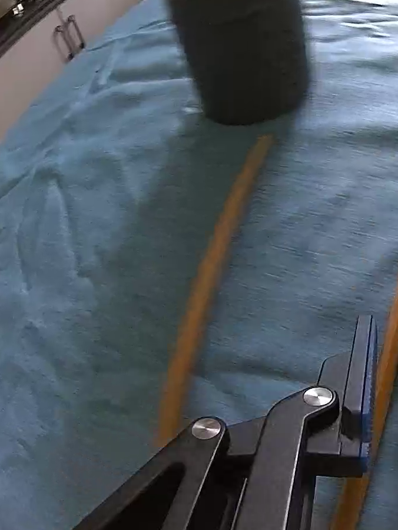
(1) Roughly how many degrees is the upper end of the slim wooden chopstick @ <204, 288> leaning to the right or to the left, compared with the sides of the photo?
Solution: 18° right.
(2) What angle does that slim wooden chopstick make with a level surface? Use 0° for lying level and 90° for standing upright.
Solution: 0°.
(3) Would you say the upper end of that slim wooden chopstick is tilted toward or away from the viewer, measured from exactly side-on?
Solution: Away.
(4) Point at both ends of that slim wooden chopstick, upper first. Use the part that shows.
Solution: <267, 133> and <163, 448>
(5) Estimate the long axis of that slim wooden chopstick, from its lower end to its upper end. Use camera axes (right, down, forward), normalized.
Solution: x=0.35, y=-0.88, z=0.33
